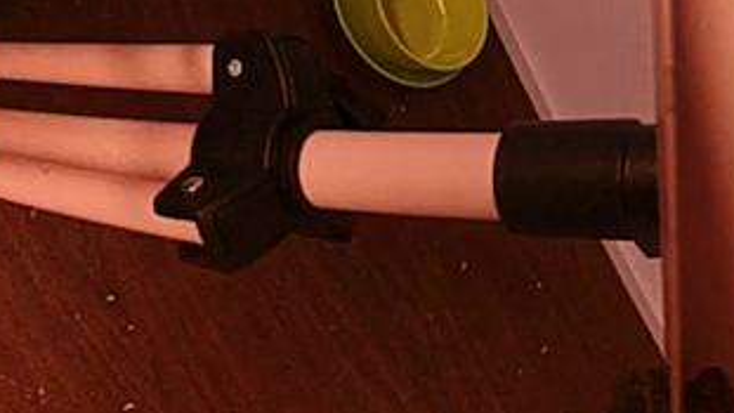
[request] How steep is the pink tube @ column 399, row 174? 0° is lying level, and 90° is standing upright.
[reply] 65°
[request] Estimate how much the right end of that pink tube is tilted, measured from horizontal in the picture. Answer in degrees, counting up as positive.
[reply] -1
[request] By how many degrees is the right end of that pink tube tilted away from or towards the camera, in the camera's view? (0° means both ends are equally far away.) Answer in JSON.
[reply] {"direction": "towards", "degrees": 32}
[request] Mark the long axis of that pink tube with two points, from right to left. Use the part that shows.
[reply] column 499, row 175 and column 300, row 170
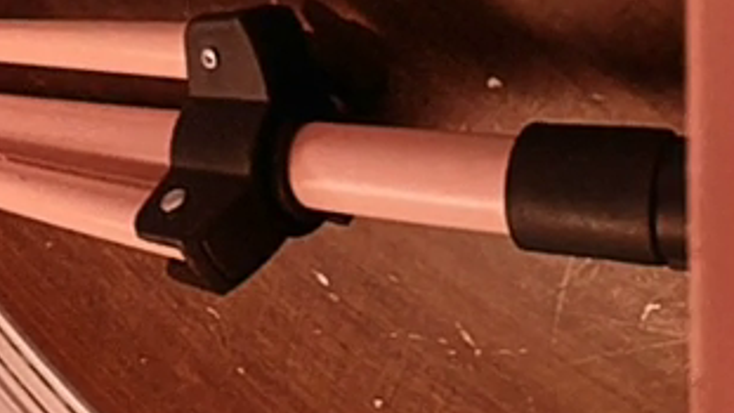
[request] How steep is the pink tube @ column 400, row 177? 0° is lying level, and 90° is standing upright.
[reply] 1°
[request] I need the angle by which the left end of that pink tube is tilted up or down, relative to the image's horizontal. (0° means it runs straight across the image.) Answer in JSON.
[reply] {"direction": "up", "degrees": 7}
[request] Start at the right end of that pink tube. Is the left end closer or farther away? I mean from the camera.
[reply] farther away
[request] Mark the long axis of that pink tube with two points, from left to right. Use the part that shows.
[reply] column 290, row 162 and column 511, row 190
